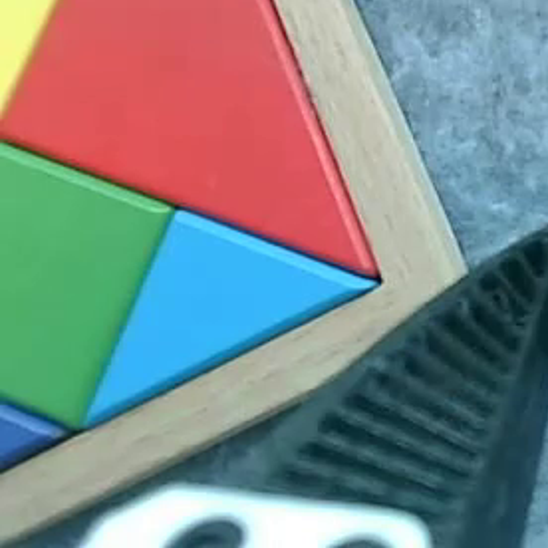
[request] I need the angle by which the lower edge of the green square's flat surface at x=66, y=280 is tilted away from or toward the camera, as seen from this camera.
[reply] toward by 1°
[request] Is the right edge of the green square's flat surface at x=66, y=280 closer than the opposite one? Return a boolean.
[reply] true
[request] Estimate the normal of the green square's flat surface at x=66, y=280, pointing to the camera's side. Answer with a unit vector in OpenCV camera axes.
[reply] x=-0.43, y=-0.01, z=-0.90
